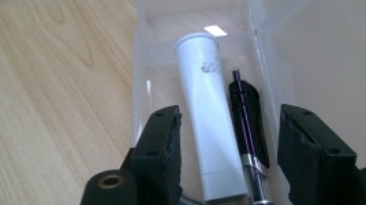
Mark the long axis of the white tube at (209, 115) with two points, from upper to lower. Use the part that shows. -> (193, 33) and (225, 199)
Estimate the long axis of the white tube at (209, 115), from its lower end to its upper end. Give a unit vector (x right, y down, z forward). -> x=-0.14, y=-0.91, z=0.39
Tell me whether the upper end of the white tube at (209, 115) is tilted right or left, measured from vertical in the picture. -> Left.
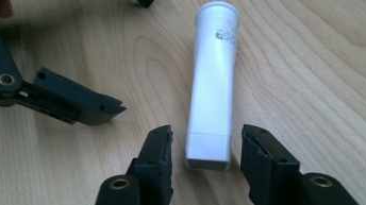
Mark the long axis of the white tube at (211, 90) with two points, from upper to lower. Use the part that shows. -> (219, 2) and (204, 170)
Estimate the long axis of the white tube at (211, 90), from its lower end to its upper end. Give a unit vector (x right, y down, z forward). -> x=0.13, y=-0.87, z=0.47
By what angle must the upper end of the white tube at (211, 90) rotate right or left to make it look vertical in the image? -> Turn it left by 5 degrees.
